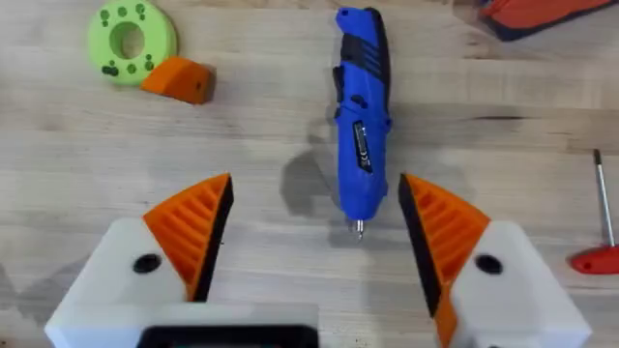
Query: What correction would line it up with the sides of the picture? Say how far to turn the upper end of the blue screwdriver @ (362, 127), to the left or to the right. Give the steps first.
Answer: Ends: upper (364, 6); lower (361, 239)
Result: turn it 1 degree to the left
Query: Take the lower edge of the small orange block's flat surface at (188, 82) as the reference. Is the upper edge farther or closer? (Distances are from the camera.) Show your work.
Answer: Normal (right, down, forward): (0.96, 0.24, -0.11)
Result: closer
